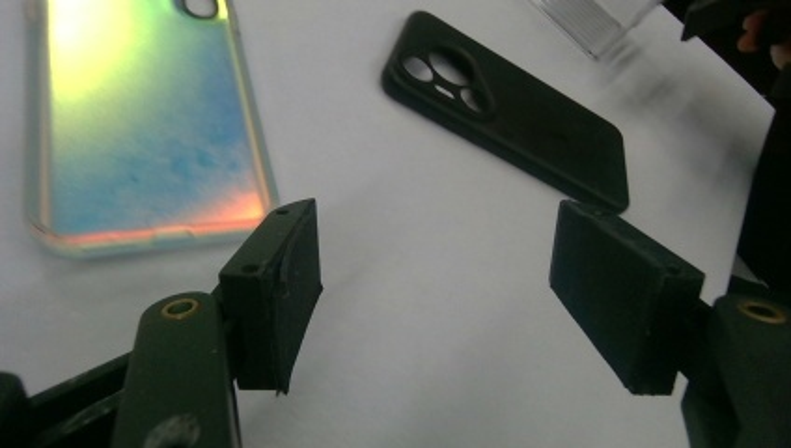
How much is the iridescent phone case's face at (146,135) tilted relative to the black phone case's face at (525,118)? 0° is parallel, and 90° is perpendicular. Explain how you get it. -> Normal (right, down, forward): x=0.38, y=-0.44, z=-0.81
Other normal: x=0.39, y=-0.44, z=-0.81
Result: 1 deg
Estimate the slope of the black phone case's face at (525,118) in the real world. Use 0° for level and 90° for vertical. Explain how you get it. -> Normal (right, down, forward): x=0.39, y=-0.44, z=-0.81
Up: x=0.39, y=-0.44, z=-0.81
Result: 0 deg
